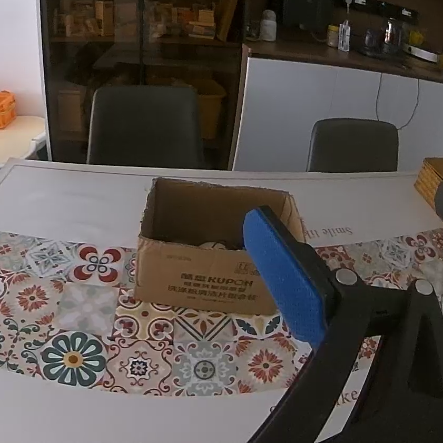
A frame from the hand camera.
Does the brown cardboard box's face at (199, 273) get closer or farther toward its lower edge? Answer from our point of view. farther
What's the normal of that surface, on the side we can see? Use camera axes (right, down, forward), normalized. [-0.01, 0.66, -0.75]
